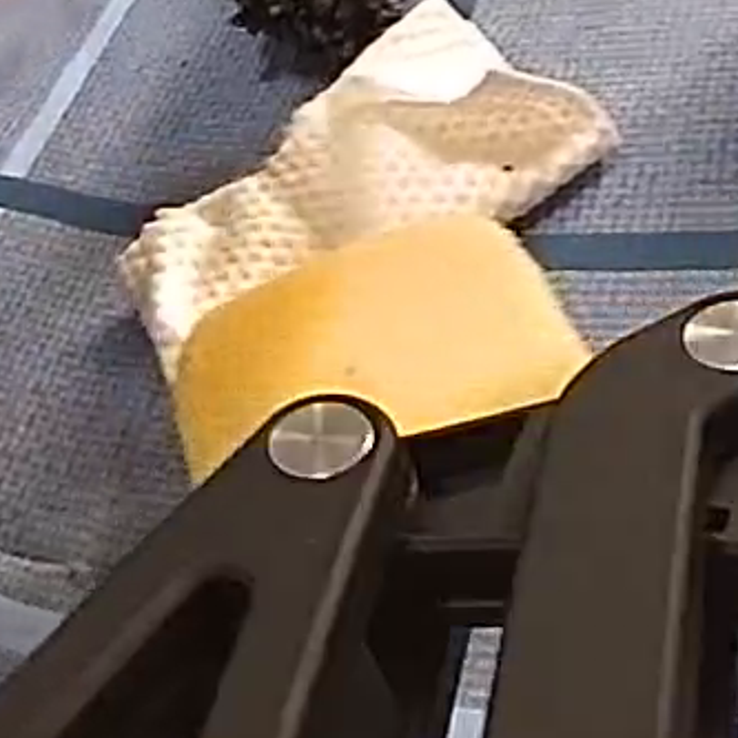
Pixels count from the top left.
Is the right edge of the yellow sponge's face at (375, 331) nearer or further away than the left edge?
Nearer.
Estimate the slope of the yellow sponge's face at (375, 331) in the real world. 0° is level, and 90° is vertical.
3°.
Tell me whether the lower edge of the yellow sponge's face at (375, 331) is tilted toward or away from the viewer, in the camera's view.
Toward the viewer.
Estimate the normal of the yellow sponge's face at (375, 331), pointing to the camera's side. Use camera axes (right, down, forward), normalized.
x=-0.33, y=-0.65, z=-0.68
